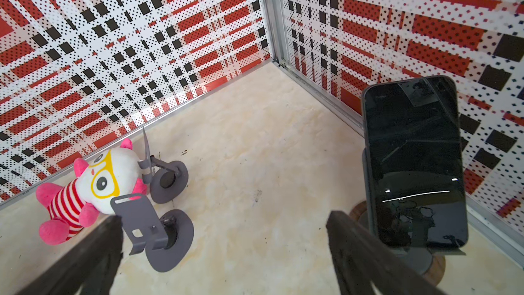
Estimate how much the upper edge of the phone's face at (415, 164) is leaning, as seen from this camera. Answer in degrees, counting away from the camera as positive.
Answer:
-17
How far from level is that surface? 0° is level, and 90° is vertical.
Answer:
50°
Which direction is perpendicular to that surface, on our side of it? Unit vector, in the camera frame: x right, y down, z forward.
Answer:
[-0.12, 0.24, -0.96]
